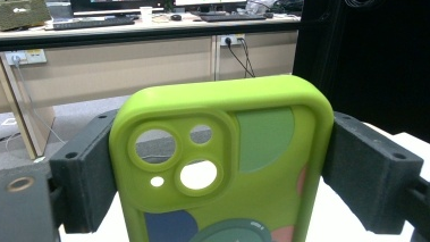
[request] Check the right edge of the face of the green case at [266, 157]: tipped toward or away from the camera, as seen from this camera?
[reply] Away.
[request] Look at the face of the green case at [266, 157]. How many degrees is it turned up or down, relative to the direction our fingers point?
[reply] Down by 2 degrees.
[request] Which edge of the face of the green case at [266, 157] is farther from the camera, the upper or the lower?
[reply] Lower.
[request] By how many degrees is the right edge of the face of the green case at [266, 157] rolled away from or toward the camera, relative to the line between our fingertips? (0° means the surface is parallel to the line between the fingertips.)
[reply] Away by 6 degrees.
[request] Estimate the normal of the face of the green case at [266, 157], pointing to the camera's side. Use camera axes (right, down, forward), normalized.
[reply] x=0.16, y=0.38, z=-0.91
